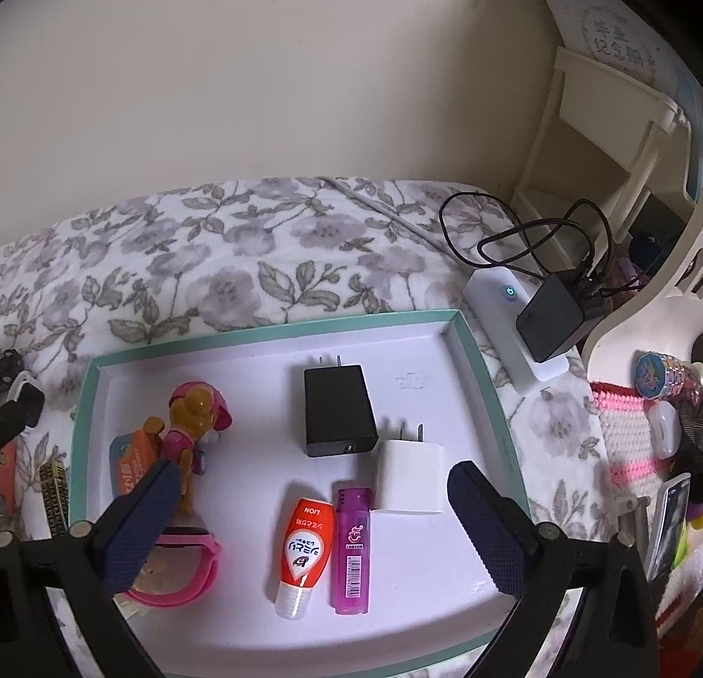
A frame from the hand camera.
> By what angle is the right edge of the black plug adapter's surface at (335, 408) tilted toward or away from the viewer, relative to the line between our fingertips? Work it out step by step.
Normal (right, down, forward): [0.07, -0.59, -0.80]
Line between the fingertips: [0.99, 0.01, 0.13]
Result: Toward the viewer by 2°.
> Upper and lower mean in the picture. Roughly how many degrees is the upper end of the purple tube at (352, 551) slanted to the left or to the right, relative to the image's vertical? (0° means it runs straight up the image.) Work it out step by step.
Ends: upper (354, 488); lower (348, 614)
Result: To the right by 3°.
